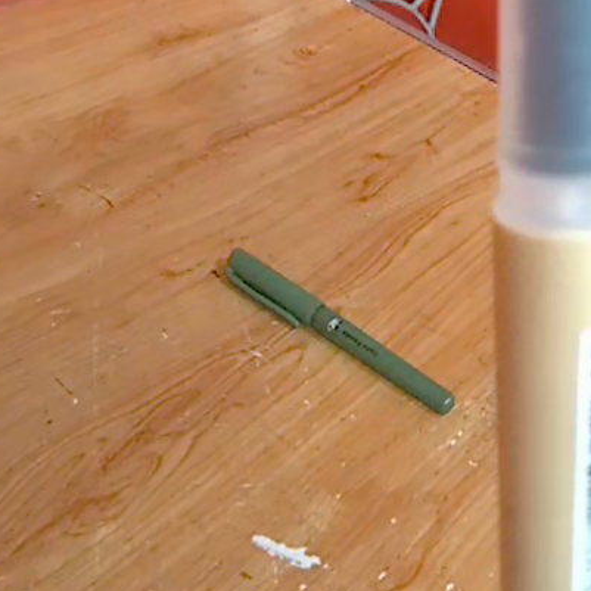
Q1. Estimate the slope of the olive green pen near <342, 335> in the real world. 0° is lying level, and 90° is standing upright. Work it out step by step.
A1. Ends: left <228, 259>; right <454, 408>
Axis, right to left (right, down, forward): x=-0.76, y=-0.48, z=0.44
Up: x=0.08, y=-0.75, z=-0.65
Result: 1 degree

